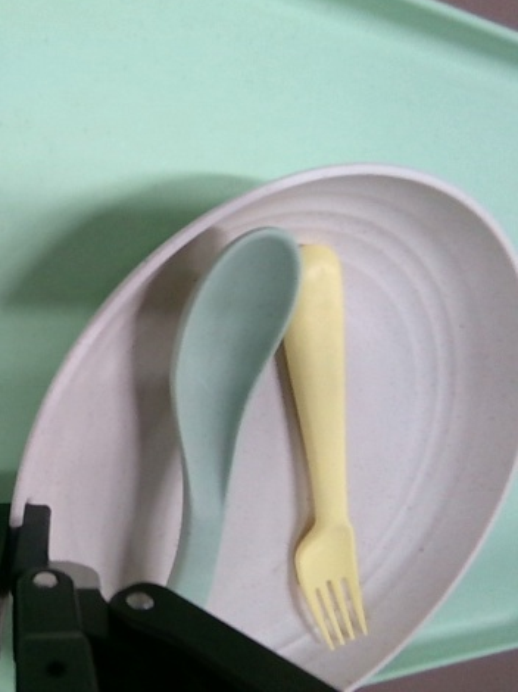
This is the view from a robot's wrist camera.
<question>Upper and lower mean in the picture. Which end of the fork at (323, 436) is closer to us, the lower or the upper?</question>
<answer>the upper end</answer>
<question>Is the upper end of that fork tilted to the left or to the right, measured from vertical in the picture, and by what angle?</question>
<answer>3 deg to the left</answer>
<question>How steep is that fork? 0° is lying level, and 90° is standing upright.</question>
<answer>2 deg</answer>
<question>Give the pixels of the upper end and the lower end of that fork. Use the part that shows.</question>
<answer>(311, 244) and (335, 649)</answer>
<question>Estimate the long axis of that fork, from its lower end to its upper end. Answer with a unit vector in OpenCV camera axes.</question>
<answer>(-0.09, -0.92, -0.38)</answer>
